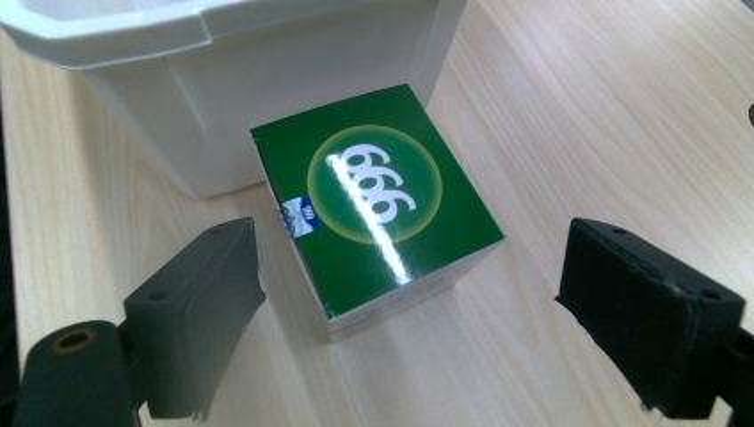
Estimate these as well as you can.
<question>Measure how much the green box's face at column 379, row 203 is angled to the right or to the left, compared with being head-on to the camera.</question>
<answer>6 degrees right</answer>
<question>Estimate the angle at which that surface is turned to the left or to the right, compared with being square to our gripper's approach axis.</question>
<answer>6 degrees right</answer>
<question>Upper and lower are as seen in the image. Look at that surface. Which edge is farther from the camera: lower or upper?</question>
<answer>Upper</answer>
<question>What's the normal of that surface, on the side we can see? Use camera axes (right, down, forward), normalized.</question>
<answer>(0.09, -0.42, -0.90)</answer>
